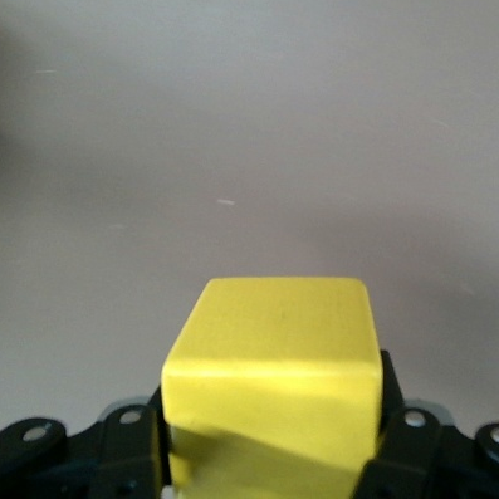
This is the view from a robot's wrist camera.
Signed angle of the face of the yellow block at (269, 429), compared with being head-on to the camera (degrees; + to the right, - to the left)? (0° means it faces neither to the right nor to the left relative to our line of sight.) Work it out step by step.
Normal (right, down, forward): (-0.12, 0.29, -0.95)
Result: -5

